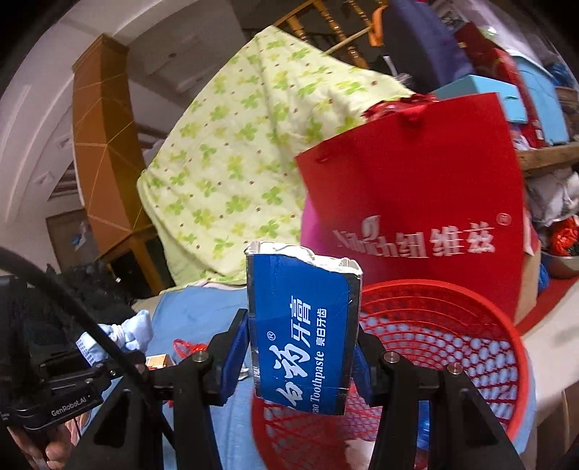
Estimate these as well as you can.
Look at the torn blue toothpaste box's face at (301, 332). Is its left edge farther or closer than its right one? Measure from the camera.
Farther
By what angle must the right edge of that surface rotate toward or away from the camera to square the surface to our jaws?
Turn it away from the camera by 18 degrees
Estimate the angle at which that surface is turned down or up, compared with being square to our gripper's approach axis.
Up by 8 degrees
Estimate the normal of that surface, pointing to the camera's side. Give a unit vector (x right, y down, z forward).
x=-0.32, y=0.03, z=-0.95
